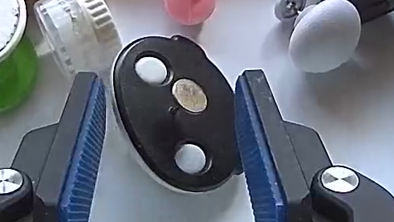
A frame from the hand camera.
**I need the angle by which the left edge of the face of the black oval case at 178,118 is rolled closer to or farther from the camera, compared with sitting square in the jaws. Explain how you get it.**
Normal (right, down, forward): x=0.33, y=-0.38, z=-0.86
Line between the fingertips: x=1.00, y=-0.01, z=0.07
Result: 16° closer

